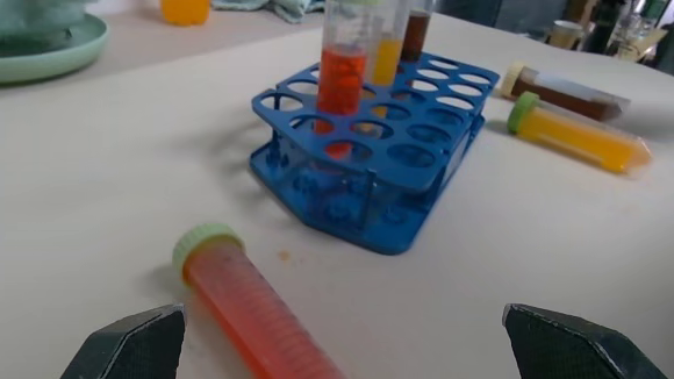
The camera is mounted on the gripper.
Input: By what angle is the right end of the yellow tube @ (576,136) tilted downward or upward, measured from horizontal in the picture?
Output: down by 22 degrees
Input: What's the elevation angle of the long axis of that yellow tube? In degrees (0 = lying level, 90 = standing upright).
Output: 2 degrees
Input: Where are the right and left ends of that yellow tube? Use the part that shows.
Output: (647,164) and (512,111)
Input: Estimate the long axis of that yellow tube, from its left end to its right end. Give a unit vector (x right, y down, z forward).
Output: x=0.77, y=0.44, z=-0.47
